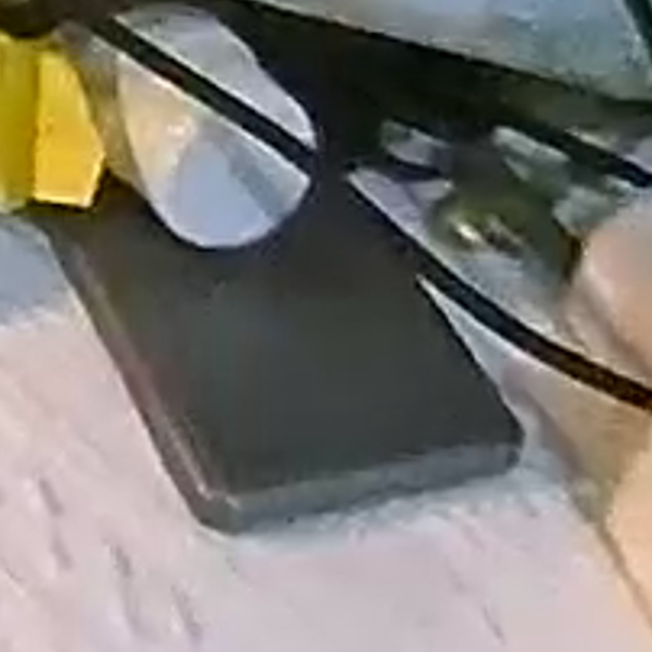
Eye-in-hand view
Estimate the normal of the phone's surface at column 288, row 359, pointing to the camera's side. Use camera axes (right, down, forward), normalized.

x=0.19, y=-0.73, z=-0.66

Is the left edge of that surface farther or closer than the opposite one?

closer

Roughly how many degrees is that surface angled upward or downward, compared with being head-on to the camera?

47° upward

